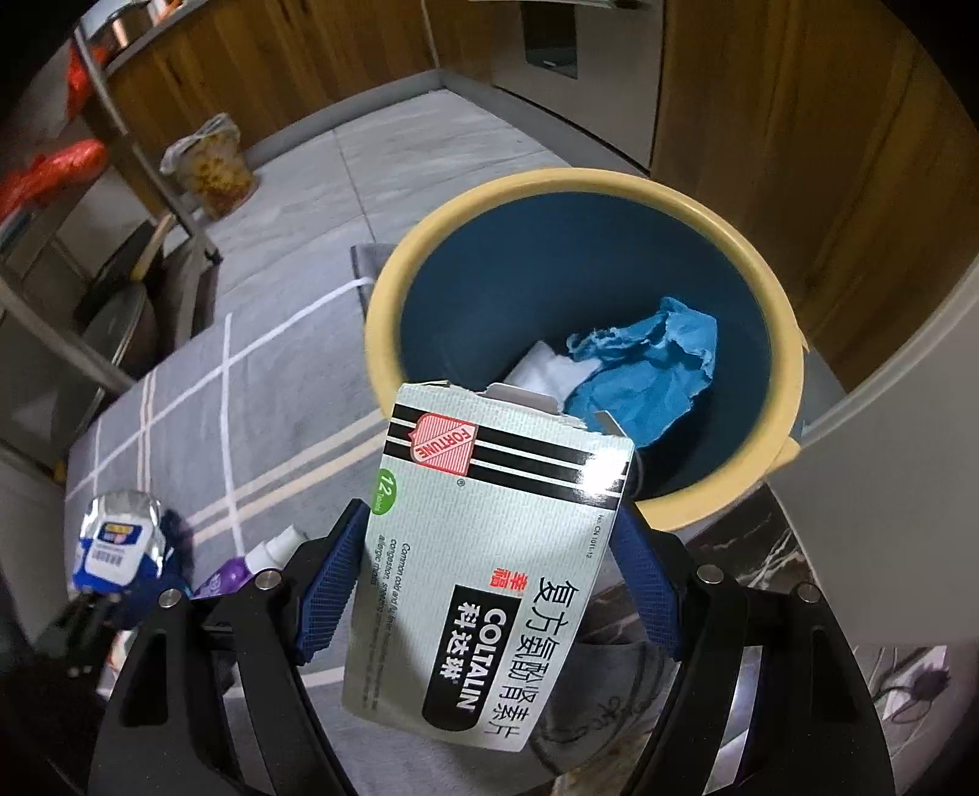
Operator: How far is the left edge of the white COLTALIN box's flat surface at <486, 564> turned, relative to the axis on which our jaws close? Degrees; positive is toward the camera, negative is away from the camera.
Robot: -1
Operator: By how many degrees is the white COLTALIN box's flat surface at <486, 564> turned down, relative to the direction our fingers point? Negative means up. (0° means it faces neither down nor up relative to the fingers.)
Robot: -21
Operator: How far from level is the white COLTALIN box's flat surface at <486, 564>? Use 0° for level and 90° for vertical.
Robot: 20°
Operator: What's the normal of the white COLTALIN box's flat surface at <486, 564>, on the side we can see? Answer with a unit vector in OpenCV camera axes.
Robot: (-0.01, -0.13, -0.99)
